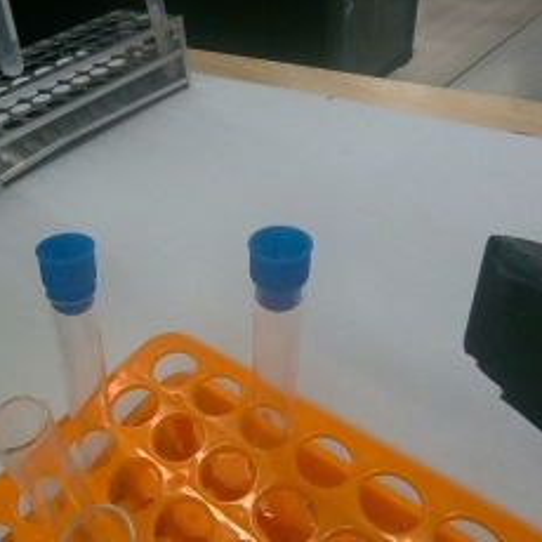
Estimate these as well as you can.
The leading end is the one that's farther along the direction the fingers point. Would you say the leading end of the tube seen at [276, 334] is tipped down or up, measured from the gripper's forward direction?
Down
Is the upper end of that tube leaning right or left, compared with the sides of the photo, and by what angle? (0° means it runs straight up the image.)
Right by 3 degrees
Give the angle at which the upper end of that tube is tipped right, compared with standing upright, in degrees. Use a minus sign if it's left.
4
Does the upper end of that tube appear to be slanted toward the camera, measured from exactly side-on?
Yes
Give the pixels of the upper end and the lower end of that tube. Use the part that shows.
[280, 226] and [270, 447]
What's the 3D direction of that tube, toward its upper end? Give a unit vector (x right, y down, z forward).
x=0.02, y=-0.74, z=-0.67
